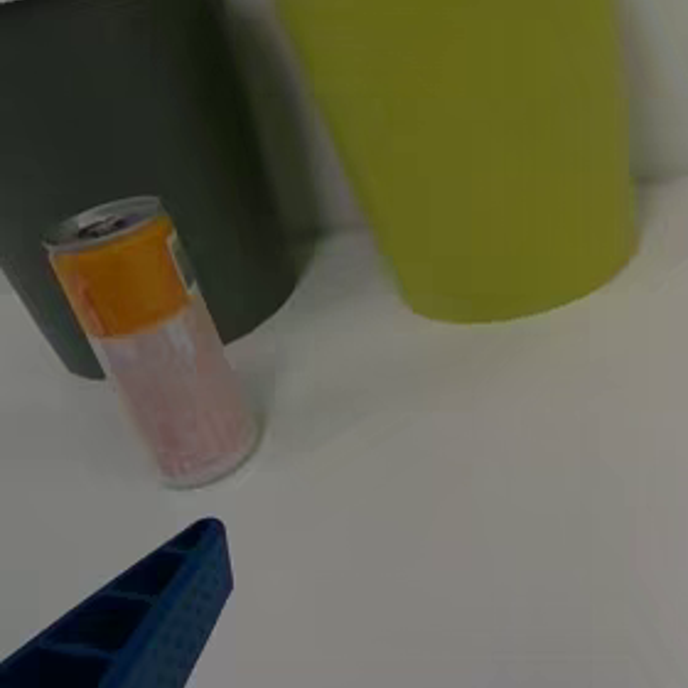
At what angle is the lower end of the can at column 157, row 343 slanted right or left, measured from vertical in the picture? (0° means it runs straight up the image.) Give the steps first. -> Ends: lower column 217, row 477; upper column 96, row 206
Result: 24 deg right
